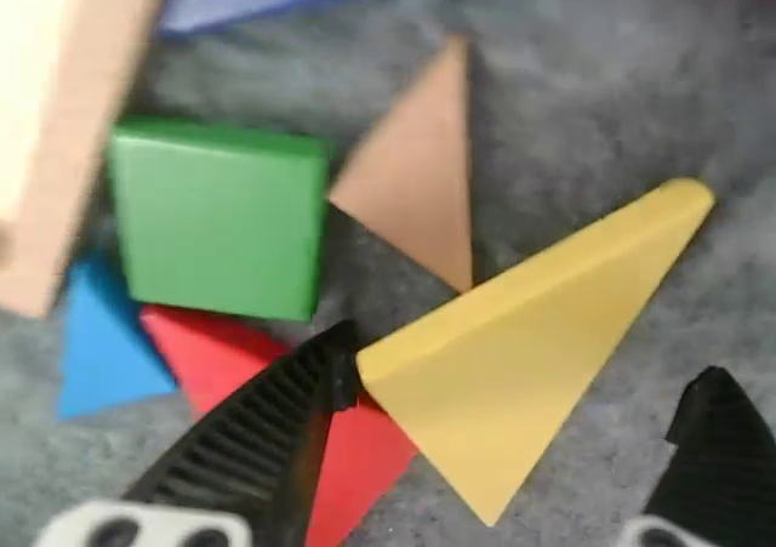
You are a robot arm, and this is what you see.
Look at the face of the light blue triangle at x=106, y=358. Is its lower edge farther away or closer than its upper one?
Farther away

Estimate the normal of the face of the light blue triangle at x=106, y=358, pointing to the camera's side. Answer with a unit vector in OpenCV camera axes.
x=0.00, y=0.56, z=-0.83

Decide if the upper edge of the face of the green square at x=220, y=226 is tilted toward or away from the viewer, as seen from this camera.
Toward

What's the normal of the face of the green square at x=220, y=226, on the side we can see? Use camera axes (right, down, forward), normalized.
x=-0.06, y=0.52, z=-0.85

